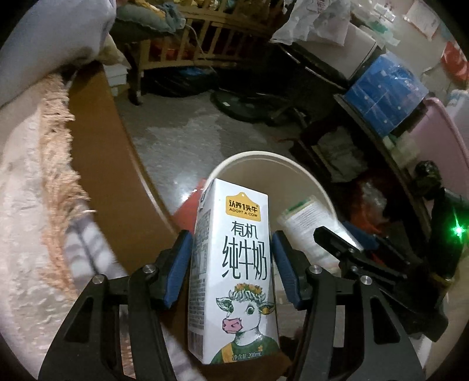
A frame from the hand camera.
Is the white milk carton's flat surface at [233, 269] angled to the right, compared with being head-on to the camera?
yes

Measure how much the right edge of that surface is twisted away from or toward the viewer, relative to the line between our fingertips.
away from the viewer by 16 deg

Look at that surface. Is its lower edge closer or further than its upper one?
closer

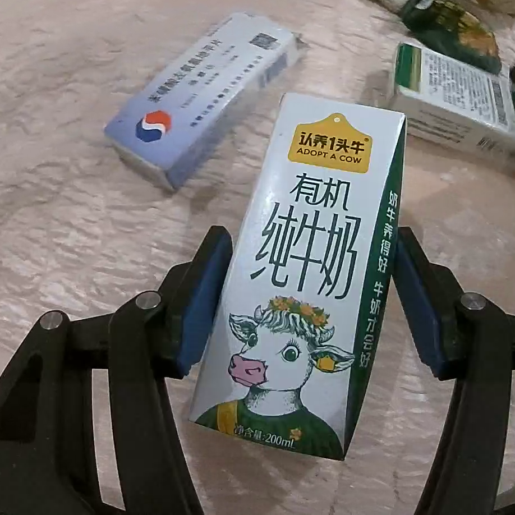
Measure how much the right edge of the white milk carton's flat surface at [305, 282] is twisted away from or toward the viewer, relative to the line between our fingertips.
toward the viewer by 3 deg

